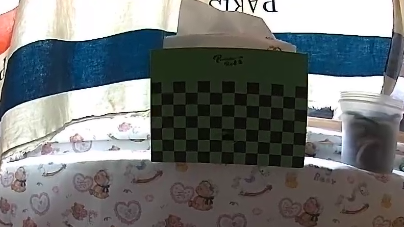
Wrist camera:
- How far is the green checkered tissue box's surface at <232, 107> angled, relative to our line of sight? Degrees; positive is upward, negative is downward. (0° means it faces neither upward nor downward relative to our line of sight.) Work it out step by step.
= Normal (right, down, forward): x=-0.08, y=0.00, z=-1.00
Result: 1
